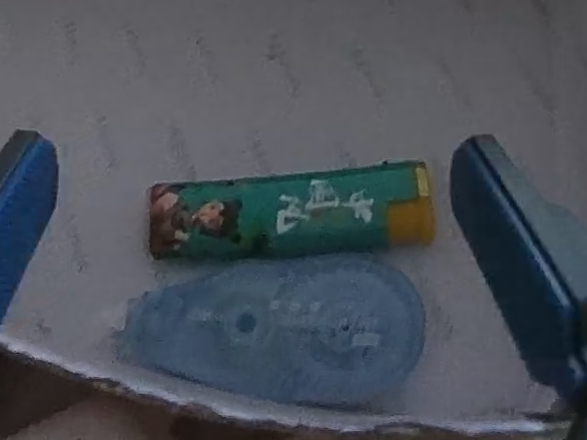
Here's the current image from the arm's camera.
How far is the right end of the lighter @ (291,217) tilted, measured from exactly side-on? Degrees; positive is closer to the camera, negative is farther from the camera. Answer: 7
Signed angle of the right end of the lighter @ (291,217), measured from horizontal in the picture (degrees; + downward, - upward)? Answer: -4
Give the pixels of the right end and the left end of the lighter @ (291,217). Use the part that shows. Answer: (434,203) and (147,223)
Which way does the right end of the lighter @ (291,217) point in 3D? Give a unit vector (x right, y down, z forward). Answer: (0.99, -0.07, -0.11)
